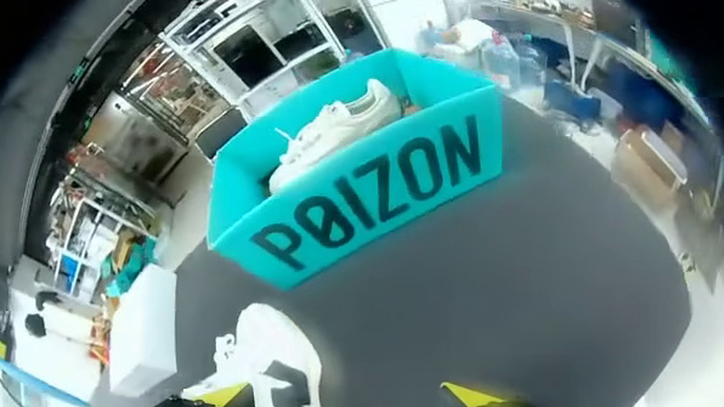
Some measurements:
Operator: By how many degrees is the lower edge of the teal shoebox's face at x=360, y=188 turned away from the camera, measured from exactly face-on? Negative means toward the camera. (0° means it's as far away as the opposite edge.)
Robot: 38
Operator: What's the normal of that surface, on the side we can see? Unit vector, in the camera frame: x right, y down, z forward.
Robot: x=0.31, y=0.62, z=-0.72
